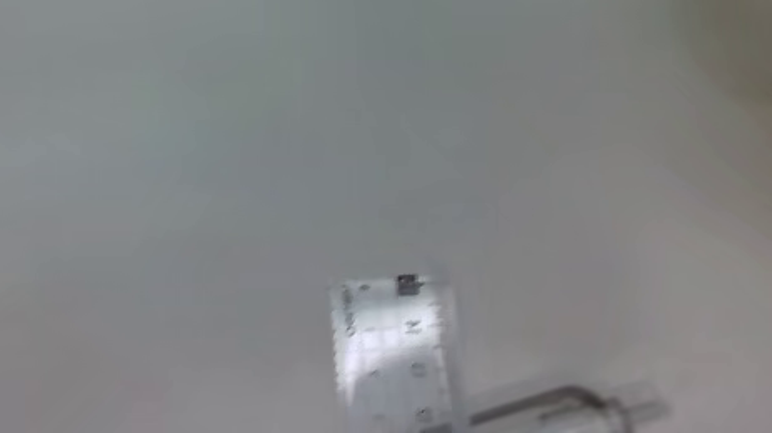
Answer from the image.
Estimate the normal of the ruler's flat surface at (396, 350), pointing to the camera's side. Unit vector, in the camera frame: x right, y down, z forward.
(0.12, -0.34, -0.93)

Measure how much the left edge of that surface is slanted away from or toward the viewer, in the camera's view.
8° toward

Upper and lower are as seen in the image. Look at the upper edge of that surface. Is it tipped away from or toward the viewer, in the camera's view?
away

